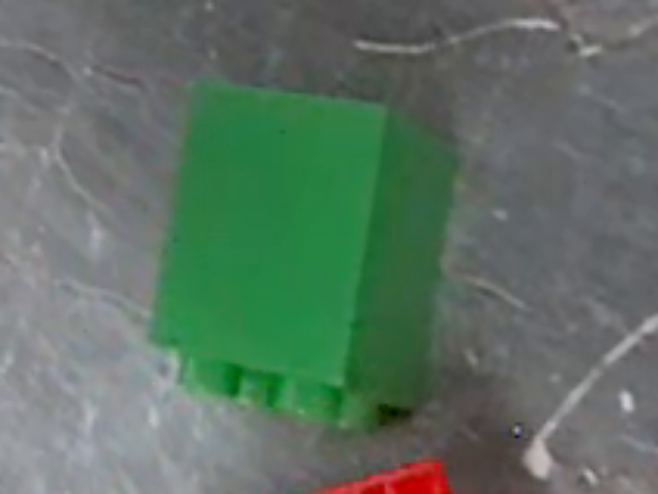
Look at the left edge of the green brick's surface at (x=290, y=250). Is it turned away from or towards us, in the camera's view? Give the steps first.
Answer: Normal (right, down, forward): [-0.34, -0.15, -0.93]
Result: away from us
